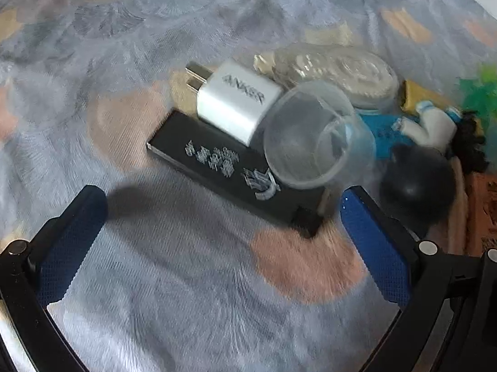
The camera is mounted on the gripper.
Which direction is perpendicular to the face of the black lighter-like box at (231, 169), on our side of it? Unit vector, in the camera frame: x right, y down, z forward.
x=0.13, y=-0.23, z=-0.96
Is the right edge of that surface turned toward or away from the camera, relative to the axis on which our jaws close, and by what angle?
Away by 2°.
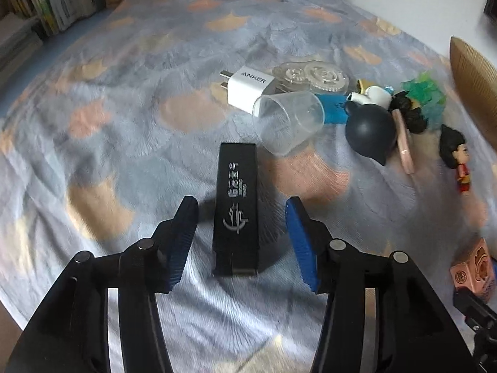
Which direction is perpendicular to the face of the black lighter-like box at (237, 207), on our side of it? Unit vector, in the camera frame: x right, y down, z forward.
x=0.04, y=-0.41, z=-0.91
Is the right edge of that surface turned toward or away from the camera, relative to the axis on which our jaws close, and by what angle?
Toward by 1°.
